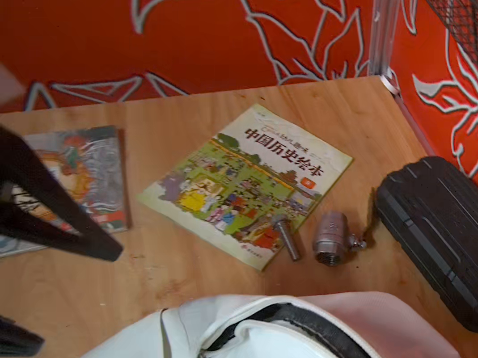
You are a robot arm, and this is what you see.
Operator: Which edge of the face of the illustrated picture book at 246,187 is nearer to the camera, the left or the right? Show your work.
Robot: Normal (right, down, forward): x=-0.19, y=-0.61, z=-0.77
Result: right
